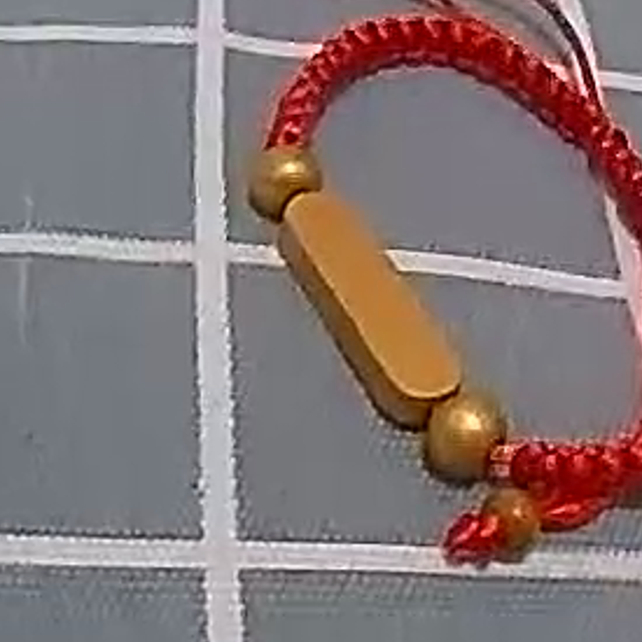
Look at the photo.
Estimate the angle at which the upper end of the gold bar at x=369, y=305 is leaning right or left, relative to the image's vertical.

32° left

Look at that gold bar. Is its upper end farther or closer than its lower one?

Farther

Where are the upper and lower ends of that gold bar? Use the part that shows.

x=299, y=196 and x=436, y=416

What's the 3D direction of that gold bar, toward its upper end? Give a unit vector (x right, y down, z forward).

x=-0.43, y=-0.72, z=0.55

